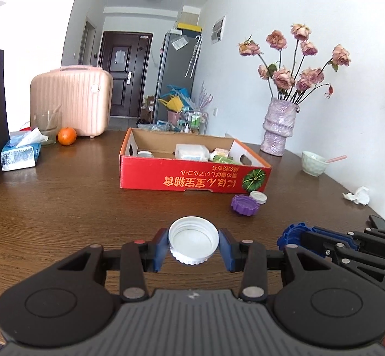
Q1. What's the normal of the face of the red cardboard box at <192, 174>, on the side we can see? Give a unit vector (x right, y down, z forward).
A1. x=0.20, y=0.49, z=-0.85

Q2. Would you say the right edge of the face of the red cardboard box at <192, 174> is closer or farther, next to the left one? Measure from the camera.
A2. farther

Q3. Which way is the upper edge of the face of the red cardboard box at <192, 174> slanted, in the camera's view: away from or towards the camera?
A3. towards

